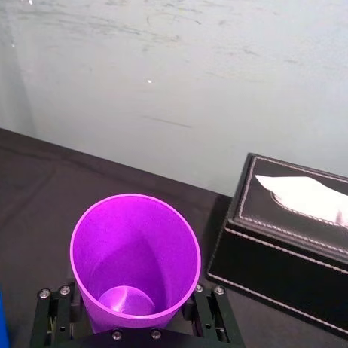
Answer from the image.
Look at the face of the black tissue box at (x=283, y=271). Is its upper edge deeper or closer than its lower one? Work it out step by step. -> Normal (right, down, forward): (-0.32, 0.55, -0.77)
Result: closer
